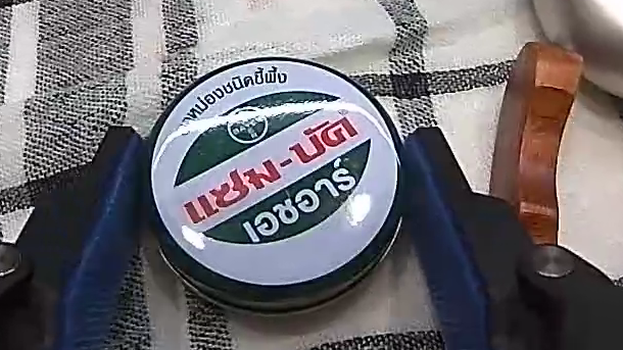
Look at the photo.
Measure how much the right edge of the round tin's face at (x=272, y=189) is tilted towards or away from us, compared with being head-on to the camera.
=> 3° towards
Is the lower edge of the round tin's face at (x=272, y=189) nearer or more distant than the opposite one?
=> nearer
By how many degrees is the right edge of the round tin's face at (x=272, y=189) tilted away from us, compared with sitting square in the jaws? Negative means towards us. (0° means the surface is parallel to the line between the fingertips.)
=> -3
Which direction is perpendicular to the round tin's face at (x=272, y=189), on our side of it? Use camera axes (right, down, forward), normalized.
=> [0.01, -0.36, -0.93]
